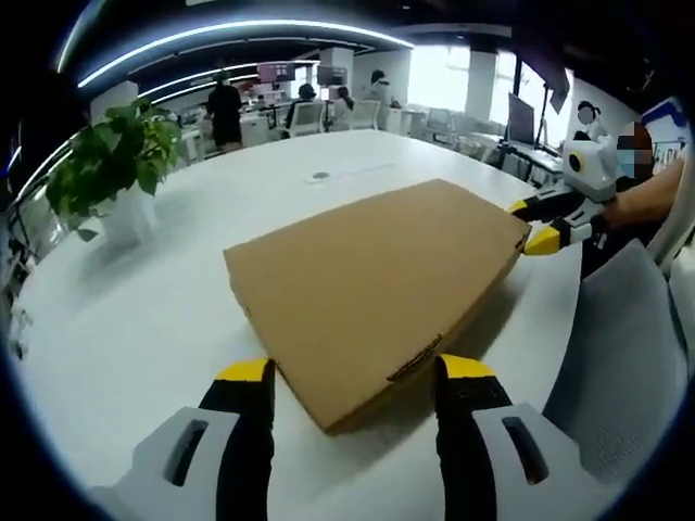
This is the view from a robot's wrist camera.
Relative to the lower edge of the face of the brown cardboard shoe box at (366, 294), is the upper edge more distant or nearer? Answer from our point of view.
More distant

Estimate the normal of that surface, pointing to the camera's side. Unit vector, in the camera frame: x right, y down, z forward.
x=0.01, y=-0.74, z=-0.67

